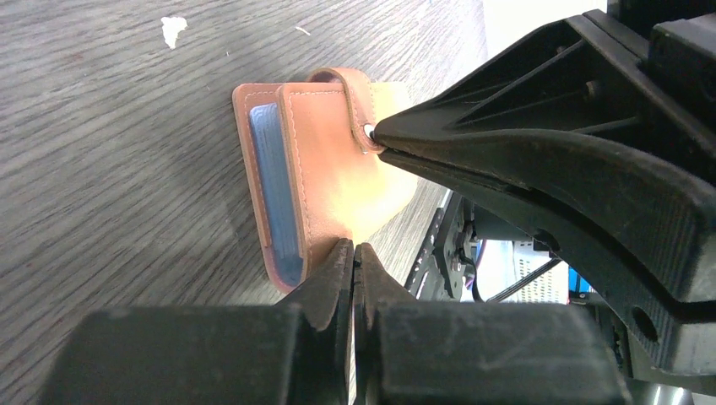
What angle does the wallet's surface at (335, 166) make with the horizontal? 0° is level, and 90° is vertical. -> 3°
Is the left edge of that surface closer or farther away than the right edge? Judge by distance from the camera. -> closer
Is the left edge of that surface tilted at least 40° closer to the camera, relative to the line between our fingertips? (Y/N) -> Y
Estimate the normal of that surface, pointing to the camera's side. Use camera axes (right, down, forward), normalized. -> x=0.85, y=-0.01, z=-0.53
